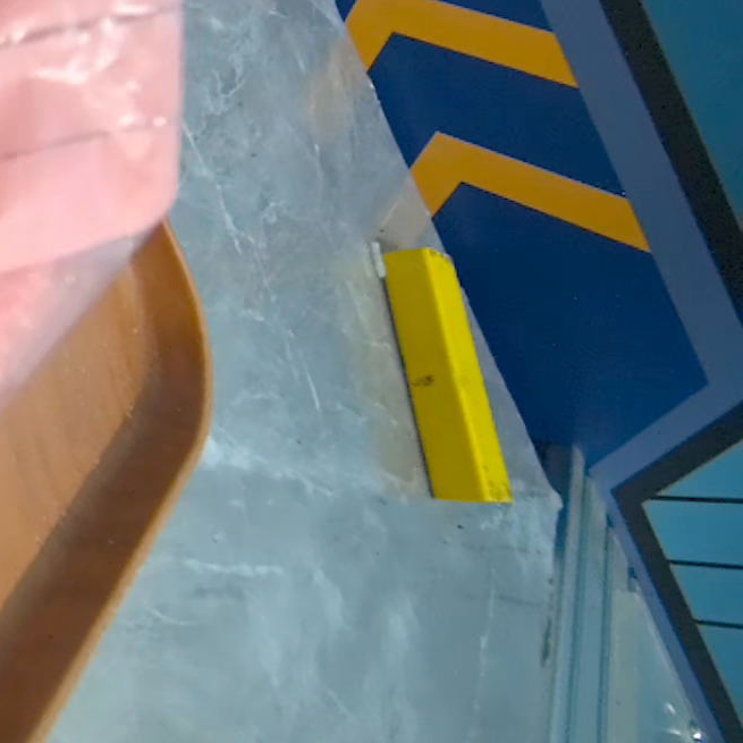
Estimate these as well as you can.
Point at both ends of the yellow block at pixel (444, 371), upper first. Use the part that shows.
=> (416, 249) and (474, 502)
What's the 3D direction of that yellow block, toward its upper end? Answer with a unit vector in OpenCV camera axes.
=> [-0.11, -0.99, 0.12]
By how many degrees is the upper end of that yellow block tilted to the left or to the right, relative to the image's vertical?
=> 13 degrees left
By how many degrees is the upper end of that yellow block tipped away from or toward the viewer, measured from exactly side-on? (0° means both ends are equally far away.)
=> 7 degrees away
